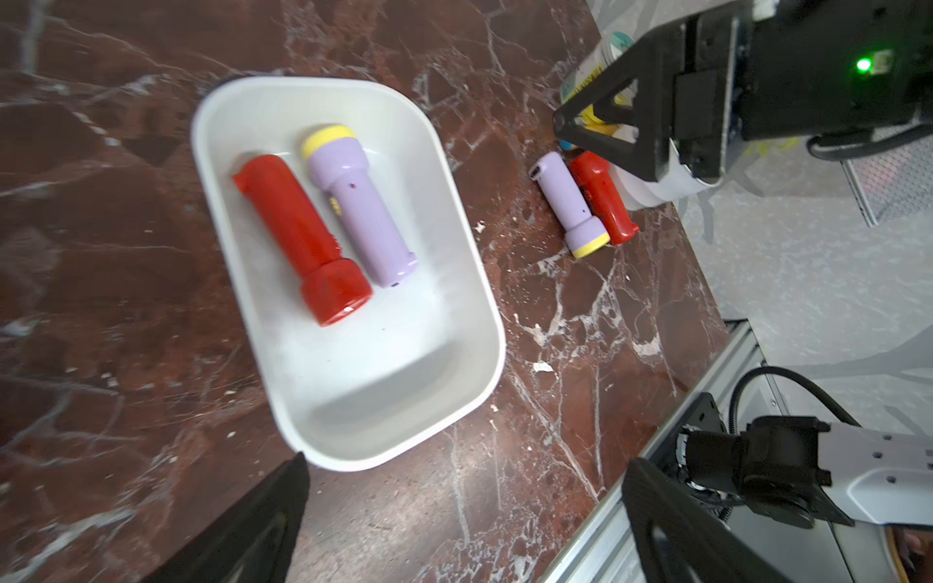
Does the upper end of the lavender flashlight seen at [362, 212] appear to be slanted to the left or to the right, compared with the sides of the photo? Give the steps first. Ends: upper [320, 129]; lower [399, 283]
Result: to the left
